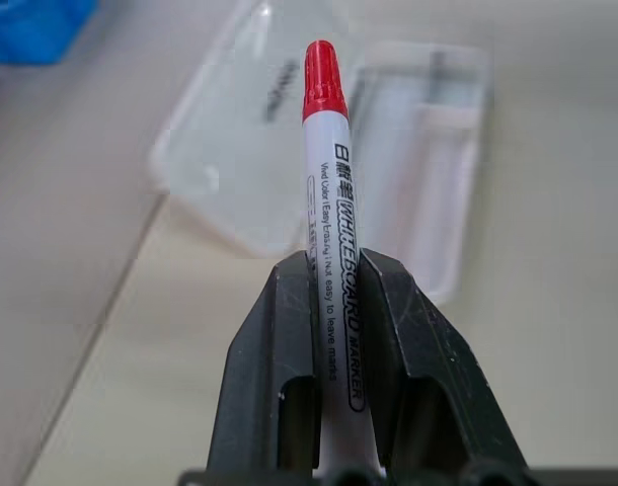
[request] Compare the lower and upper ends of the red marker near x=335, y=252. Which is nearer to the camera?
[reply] lower
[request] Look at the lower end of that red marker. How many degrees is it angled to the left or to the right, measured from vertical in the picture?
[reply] 4 degrees right
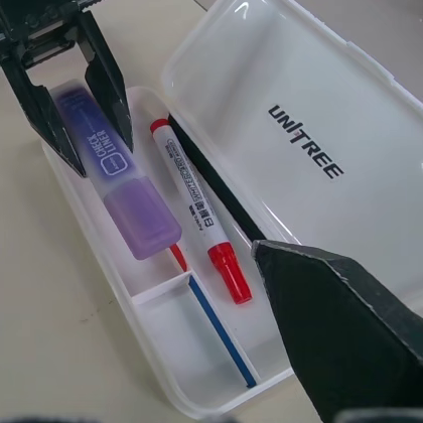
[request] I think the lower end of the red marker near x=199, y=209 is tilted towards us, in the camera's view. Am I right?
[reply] yes
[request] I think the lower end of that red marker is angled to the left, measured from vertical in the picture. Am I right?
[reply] no
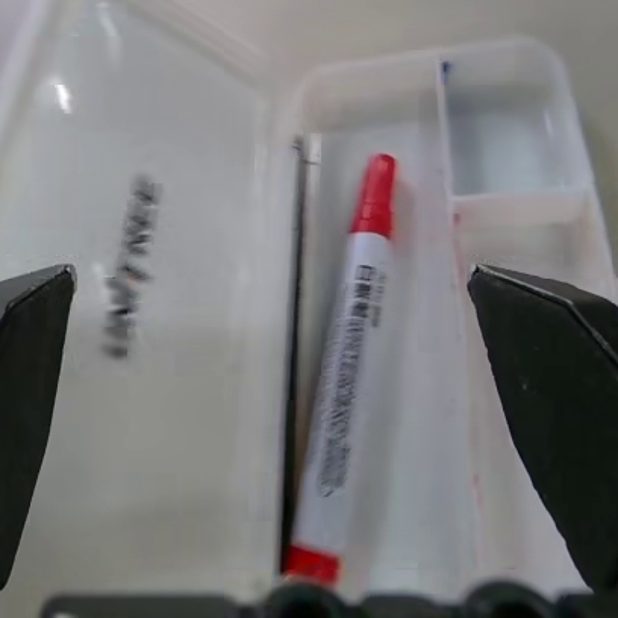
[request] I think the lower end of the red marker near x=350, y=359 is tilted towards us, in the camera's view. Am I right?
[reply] yes
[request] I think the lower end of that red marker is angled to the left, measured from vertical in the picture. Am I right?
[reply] yes
